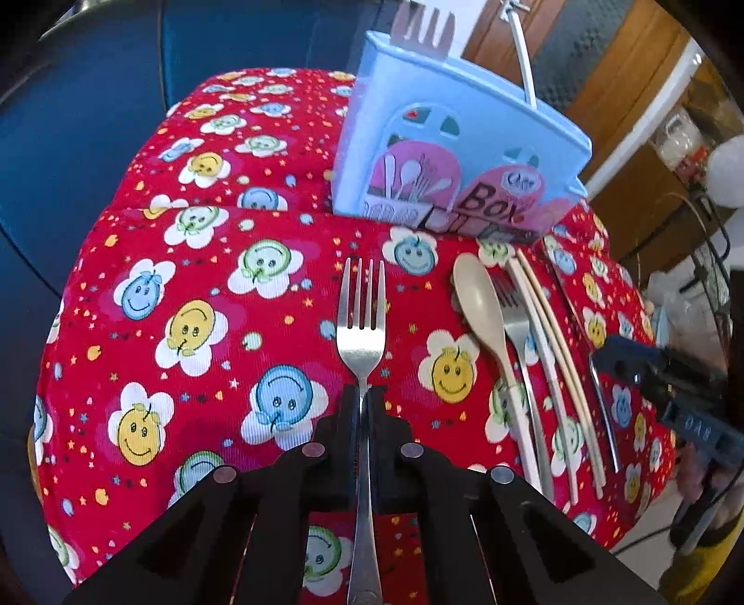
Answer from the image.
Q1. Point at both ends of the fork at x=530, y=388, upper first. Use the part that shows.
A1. x=499, y=275 and x=545, y=503

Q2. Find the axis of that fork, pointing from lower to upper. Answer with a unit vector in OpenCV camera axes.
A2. x=-0.13, y=-0.90, z=0.42

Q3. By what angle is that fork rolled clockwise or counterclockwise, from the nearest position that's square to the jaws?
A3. 9 degrees counterclockwise

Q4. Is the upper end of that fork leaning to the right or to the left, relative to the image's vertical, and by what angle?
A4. 11 degrees to the left

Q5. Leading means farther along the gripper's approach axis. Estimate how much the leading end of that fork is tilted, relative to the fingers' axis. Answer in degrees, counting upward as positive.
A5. 52

